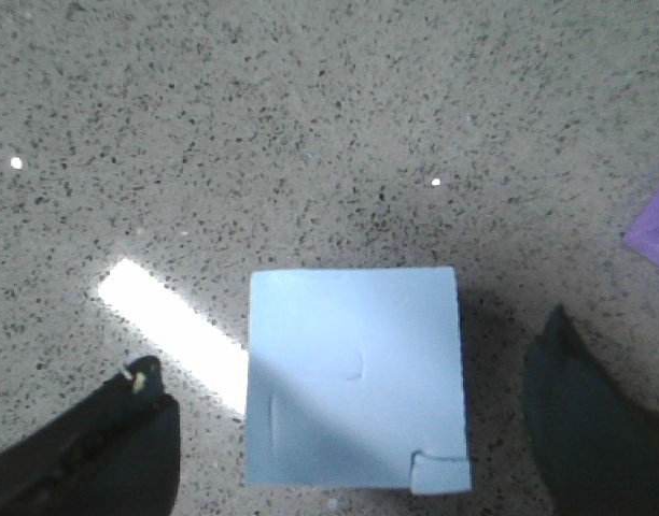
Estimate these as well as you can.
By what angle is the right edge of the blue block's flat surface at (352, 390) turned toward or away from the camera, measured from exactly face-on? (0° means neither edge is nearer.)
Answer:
0°
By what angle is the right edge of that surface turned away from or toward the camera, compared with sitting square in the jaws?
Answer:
Toward by 1°
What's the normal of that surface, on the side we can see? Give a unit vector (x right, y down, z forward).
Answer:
[-0.04, -0.16, -0.99]
